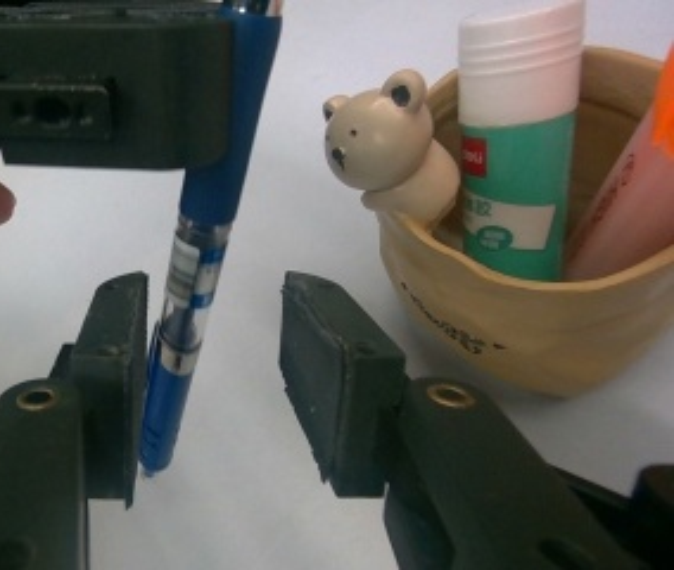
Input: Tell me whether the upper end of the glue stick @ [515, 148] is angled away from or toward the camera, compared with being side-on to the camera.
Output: toward
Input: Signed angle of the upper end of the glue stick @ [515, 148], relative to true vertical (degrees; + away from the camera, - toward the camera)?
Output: 32
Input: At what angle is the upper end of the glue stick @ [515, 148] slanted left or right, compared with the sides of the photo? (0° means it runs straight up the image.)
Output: right by 2°
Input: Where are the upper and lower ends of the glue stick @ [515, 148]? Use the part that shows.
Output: [519, 3] and [511, 279]
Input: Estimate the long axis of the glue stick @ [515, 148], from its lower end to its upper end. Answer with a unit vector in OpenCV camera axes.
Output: [-0.11, -0.87, -0.48]
